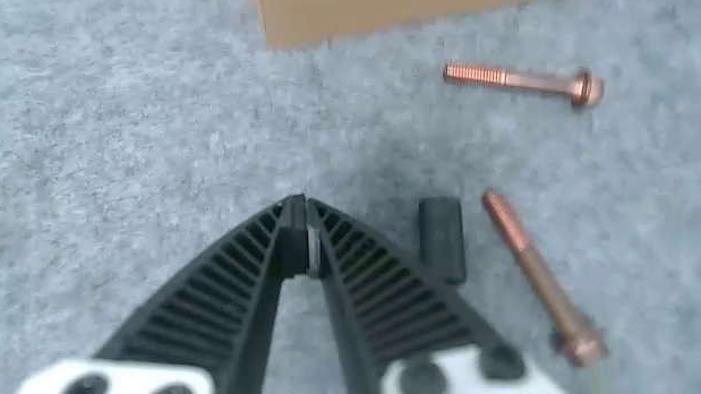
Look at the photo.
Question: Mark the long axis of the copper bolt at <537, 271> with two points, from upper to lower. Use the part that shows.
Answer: <488, 190> and <593, 363>

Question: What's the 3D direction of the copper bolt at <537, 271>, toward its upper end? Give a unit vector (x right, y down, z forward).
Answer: (-0.37, -0.84, 0.39)

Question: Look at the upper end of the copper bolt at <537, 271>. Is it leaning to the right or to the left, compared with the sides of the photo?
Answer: Left

